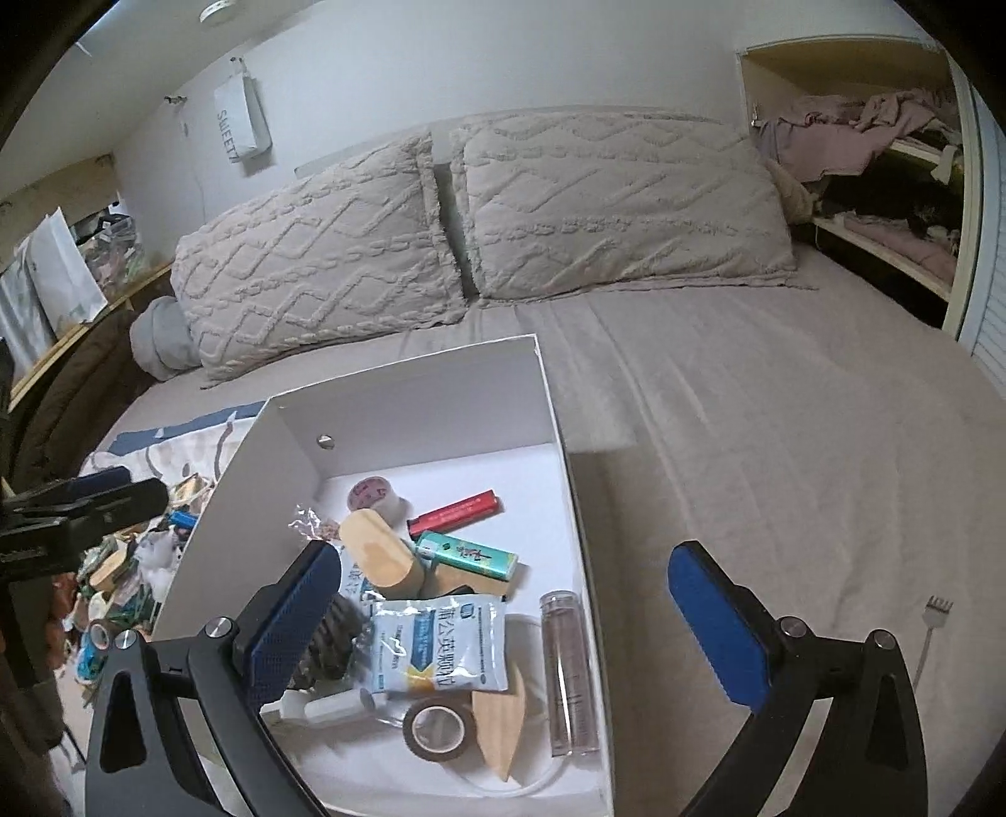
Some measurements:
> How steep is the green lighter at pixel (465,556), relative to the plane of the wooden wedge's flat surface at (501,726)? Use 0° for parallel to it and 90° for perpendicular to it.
4°.
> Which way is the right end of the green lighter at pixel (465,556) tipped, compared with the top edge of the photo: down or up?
Down.
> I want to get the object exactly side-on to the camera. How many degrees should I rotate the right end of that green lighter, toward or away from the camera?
Turn it away from the camera by 26°.
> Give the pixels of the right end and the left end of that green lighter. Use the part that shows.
(515,570) and (415,540)
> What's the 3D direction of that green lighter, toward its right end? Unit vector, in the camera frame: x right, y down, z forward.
x=0.91, y=0.10, z=-0.41
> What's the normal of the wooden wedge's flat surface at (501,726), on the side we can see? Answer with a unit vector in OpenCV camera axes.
x=-0.16, y=-0.70, z=-0.69
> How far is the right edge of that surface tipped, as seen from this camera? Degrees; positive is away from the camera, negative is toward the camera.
-9
